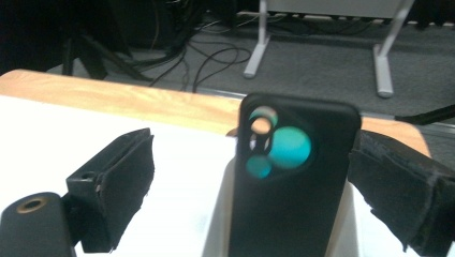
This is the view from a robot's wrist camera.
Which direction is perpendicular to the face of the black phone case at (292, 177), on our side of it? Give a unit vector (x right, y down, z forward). [-0.16, 0.33, -0.93]
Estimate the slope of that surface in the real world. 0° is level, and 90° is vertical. 60 degrees
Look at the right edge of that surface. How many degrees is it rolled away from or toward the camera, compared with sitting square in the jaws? Toward the camera by 10 degrees
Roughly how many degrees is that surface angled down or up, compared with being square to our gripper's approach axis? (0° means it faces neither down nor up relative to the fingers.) Down by 1 degree
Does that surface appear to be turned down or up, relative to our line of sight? Down
